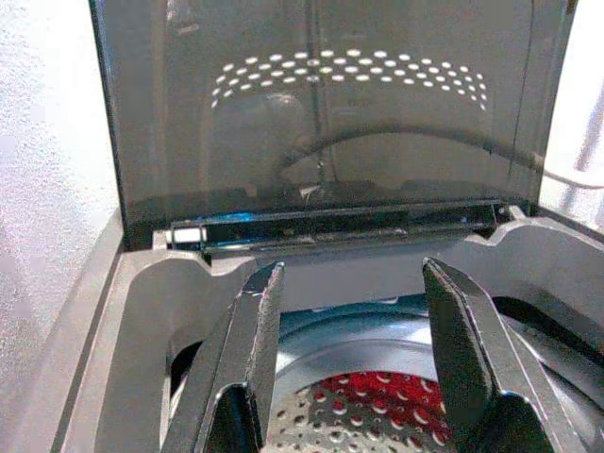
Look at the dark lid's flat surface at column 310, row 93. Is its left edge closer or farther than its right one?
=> Closer
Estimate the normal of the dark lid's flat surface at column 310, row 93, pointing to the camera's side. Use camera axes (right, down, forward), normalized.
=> (0.26, 0.40, -0.88)
